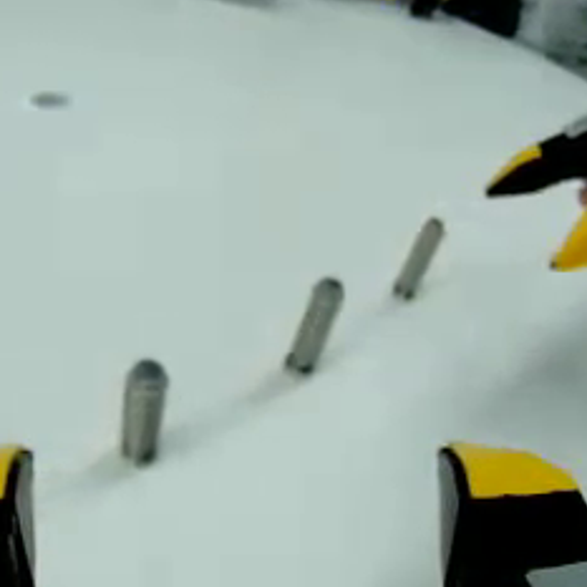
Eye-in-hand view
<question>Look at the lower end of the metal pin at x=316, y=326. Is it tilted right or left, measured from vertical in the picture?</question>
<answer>left</answer>
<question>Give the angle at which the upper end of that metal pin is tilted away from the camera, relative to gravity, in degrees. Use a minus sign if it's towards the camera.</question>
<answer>1</answer>
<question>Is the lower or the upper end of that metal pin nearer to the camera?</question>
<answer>upper</answer>
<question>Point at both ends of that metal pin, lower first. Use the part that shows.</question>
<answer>x=297, y=373 and x=334, y=278</answer>
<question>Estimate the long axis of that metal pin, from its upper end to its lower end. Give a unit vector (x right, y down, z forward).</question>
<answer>[-0.24, 0.74, 0.62]</answer>
